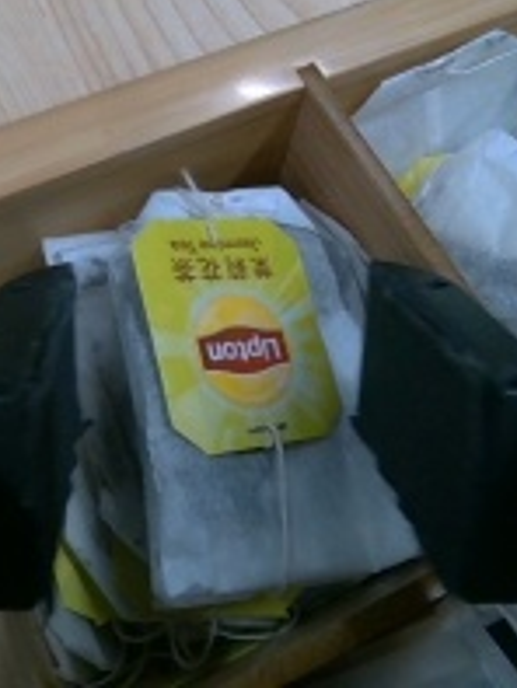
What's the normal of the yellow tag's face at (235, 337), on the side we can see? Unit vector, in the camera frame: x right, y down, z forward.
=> (0.38, -0.30, -0.87)
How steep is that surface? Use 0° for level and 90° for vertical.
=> 14 degrees.
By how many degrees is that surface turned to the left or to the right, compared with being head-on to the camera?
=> 22 degrees to the right.
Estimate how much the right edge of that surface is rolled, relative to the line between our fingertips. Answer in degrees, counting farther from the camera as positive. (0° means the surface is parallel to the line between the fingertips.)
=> 15
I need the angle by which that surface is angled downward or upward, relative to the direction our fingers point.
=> 42 degrees upward.
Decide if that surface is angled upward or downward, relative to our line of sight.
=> Upward.
